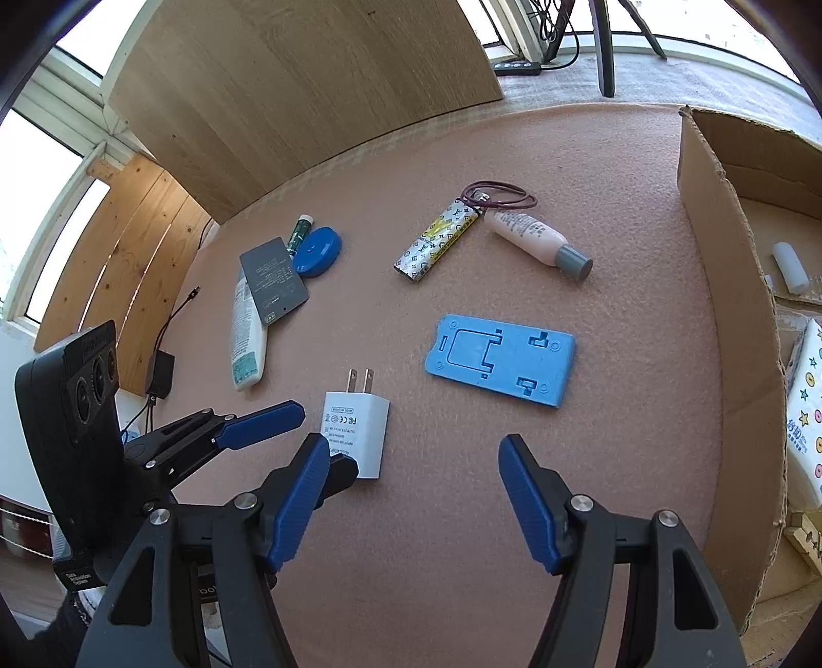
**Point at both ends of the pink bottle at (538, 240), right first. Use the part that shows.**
(589, 272) and (485, 212)

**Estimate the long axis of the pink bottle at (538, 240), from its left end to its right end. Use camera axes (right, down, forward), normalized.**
[0.59, 0.58, -0.56]

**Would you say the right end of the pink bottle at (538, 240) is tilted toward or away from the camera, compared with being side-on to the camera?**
toward

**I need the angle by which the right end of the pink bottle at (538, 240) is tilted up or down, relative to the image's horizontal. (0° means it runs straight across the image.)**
down by 30°

